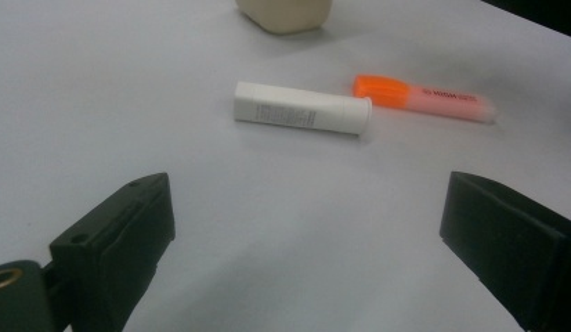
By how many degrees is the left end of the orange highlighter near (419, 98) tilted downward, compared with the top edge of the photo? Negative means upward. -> -12
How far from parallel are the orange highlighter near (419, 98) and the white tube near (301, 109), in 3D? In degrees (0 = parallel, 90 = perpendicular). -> 5°
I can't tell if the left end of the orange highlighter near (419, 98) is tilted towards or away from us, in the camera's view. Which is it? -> Towards us
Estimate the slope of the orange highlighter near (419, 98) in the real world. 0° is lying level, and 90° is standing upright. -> 1°
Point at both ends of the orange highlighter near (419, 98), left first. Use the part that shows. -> (354, 84) and (495, 115)
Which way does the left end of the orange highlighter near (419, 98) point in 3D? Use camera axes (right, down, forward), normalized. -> (-0.98, -0.19, -0.08)
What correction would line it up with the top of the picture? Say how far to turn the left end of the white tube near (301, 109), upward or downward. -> Turn it downward by 7°
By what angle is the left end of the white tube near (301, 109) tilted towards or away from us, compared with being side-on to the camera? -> Towards us by 6°
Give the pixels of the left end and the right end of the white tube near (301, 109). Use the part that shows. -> (234, 101) and (370, 117)
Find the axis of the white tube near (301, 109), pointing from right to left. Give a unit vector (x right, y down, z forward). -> (-0.99, -0.11, -0.06)
